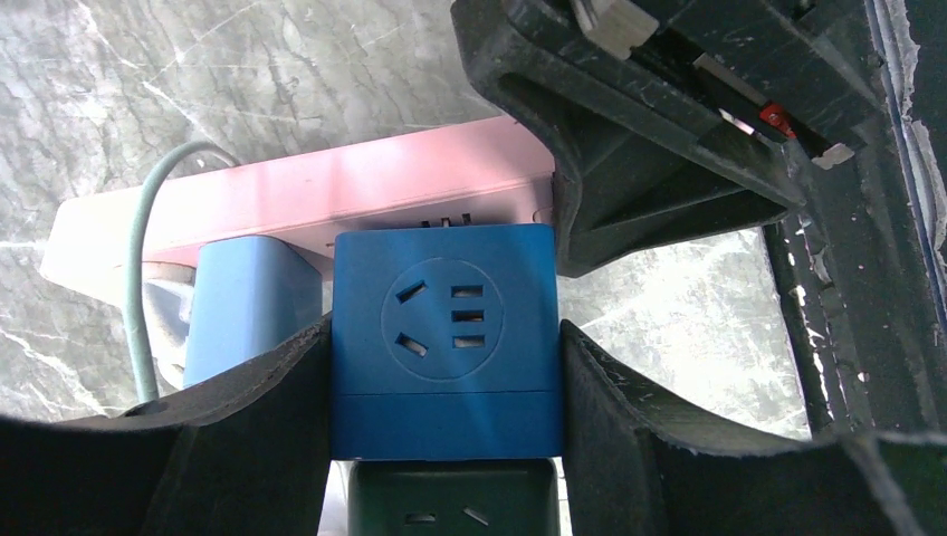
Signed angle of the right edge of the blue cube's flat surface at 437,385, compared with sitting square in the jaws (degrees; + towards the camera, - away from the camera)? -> 3
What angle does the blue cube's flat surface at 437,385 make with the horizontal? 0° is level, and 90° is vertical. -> 15°.
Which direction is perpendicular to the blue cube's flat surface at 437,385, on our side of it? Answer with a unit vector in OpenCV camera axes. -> (-0.06, -0.19, -0.98)
